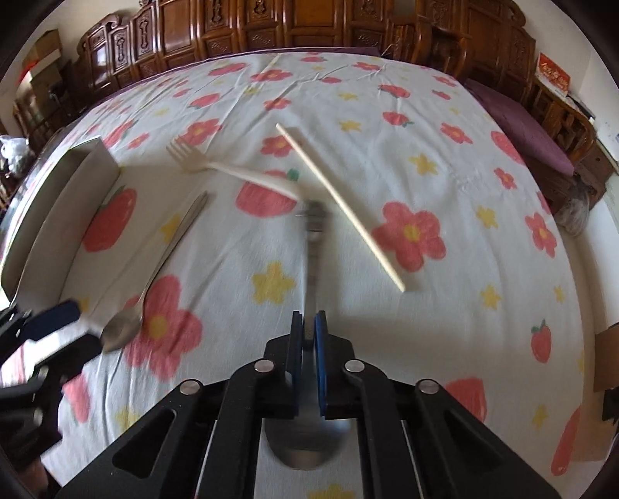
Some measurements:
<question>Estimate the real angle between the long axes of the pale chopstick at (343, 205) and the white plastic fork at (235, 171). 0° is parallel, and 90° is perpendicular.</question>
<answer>35 degrees.</answer>
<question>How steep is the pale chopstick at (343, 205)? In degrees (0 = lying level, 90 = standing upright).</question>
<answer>0 degrees.</answer>
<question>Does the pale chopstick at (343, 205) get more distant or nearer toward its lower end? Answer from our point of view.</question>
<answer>Nearer.</answer>
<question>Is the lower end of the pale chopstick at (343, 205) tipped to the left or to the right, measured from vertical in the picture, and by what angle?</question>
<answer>Right by 37 degrees.</answer>
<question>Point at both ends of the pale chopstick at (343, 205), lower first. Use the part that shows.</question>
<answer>(404, 291) and (276, 124)</answer>
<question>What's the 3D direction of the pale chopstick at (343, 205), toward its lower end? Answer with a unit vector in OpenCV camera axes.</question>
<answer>x=0.45, y=0.77, z=-0.45</answer>
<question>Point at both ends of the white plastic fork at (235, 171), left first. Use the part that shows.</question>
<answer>(164, 152) and (306, 195)</answer>
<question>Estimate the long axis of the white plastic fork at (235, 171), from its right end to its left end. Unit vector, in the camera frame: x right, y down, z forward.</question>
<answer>x=-0.88, y=-0.40, z=0.26</answer>
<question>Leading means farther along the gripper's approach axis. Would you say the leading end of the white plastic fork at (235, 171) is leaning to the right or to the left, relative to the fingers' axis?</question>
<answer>Left.</answer>
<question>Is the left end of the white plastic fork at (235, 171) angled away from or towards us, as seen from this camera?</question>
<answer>Away.</answer>
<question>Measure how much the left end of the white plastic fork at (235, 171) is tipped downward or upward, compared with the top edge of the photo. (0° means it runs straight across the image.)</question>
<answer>Up by 17 degrees.</answer>
